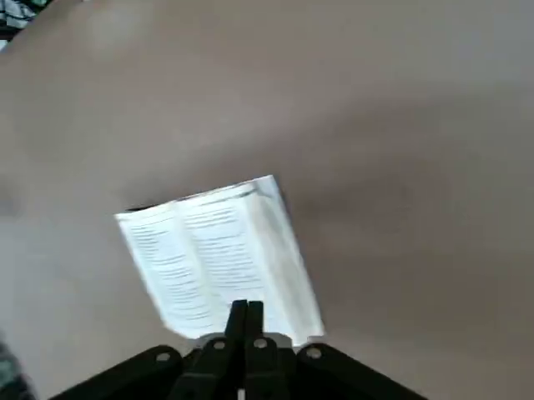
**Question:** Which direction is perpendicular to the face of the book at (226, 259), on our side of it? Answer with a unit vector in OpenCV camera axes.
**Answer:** (-0.47, 0.32, -0.82)

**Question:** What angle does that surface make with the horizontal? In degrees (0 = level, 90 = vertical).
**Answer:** 1°.

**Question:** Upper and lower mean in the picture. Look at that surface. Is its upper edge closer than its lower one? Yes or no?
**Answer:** Yes.

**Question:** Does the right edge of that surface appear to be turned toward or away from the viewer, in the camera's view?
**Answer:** Toward the viewer.

